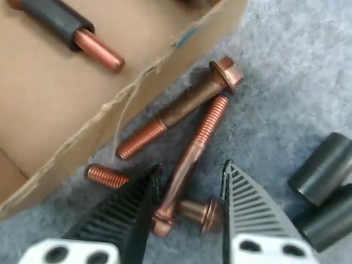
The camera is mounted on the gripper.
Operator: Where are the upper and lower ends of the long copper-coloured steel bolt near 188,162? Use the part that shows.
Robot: 222,95 and 153,233
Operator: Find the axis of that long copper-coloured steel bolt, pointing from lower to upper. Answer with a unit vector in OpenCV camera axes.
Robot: [0.46, -0.87, 0.18]
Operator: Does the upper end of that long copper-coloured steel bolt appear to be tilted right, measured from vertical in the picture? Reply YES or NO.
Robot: YES
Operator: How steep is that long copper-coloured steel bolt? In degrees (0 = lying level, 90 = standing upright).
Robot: 13°
